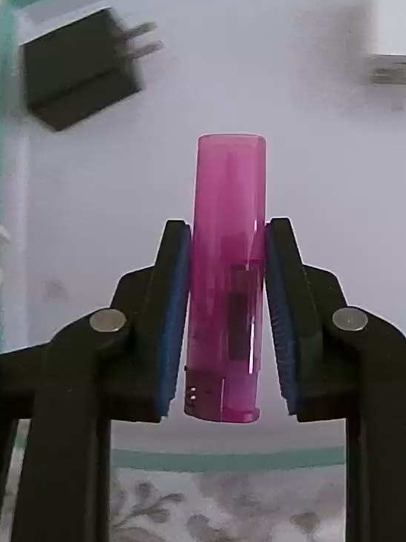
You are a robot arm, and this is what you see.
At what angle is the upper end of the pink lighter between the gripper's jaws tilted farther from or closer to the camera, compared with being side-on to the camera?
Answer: Closer to the camera by 1°.
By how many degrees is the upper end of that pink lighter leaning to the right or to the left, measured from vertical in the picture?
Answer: To the right by 2°.
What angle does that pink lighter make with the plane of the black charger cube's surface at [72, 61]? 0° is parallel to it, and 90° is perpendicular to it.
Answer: 4°.
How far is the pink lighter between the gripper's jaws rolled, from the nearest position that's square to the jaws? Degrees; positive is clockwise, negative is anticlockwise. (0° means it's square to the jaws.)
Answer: 2
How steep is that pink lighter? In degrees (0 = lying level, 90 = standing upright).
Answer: 2°.
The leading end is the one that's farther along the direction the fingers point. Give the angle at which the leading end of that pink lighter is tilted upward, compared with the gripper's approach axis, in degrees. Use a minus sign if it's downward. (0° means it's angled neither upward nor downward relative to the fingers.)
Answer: 56
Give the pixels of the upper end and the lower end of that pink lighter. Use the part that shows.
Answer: [228, 134] and [221, 422]
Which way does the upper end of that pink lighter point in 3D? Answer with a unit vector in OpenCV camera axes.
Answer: (0.03, -1.00, 0.00)
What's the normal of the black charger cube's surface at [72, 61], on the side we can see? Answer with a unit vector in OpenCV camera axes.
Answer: (-0.23, -0.07, -0.97)
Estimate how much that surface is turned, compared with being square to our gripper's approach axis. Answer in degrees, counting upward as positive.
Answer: 39
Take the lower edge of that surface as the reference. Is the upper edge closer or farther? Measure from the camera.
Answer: Farther.
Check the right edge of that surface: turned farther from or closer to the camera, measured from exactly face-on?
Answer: Closer to the camera.
